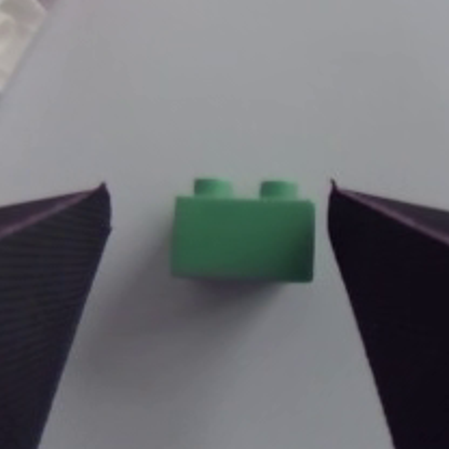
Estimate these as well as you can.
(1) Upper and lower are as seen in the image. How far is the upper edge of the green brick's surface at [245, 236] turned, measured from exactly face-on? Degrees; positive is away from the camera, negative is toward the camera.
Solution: -2
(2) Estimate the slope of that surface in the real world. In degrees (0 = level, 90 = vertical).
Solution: 1°.
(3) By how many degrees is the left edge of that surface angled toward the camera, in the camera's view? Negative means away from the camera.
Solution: -1
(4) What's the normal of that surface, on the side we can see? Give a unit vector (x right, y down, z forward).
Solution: (-0.06, 0.02, -1.00)
